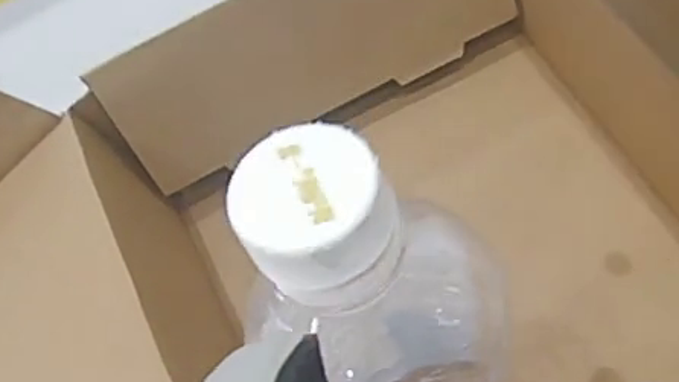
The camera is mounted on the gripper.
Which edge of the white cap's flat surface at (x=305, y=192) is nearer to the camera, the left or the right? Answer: The right edge
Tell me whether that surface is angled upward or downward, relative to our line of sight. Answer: Upward
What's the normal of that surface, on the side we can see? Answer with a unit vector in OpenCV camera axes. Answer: (-0.25, -0.54, -0.80)
